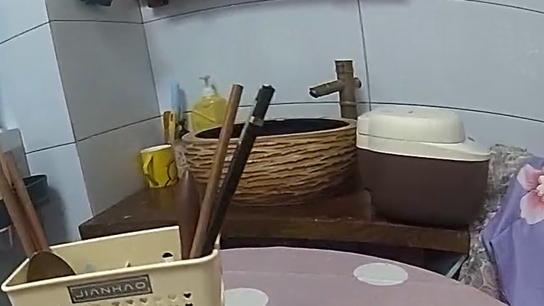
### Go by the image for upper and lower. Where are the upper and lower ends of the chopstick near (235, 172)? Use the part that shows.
(269, 85) and (201, 260)

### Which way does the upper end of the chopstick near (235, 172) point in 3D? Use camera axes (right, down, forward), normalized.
(0.38, -0.92, -0.07)

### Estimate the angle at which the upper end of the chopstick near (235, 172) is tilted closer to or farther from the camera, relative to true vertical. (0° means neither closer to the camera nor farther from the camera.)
farther by 2°

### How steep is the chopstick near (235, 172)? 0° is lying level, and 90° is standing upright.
62°

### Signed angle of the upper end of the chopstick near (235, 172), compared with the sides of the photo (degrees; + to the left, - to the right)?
-21

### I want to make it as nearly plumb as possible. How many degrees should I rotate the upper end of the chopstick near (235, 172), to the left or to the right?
turn it left by 28°

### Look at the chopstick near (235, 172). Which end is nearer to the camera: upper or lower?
upper

